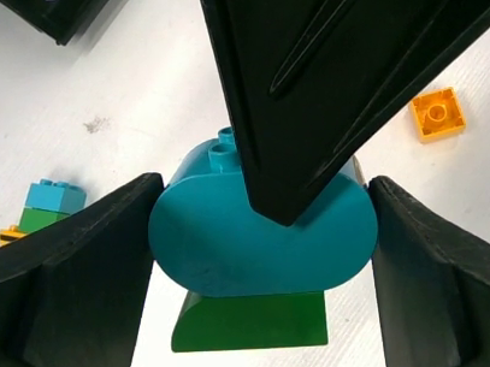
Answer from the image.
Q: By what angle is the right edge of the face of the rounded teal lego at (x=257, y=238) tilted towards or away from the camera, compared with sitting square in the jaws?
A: towards by 3°
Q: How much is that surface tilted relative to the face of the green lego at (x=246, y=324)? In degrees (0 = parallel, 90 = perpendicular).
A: 21°
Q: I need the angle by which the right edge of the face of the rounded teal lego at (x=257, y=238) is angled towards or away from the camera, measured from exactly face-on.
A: towards by 6°
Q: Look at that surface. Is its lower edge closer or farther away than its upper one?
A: farther away
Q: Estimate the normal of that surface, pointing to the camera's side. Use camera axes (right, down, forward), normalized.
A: [-0.11, 0.39, -0.91]
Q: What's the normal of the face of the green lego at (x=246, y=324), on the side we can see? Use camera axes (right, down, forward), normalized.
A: [-0.19, 0.04, -0.98]
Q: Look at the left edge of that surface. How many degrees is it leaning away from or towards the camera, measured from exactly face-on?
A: away by 11°
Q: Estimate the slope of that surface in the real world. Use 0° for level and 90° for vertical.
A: 13°
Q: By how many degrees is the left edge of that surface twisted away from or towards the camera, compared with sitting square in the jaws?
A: away by 7°
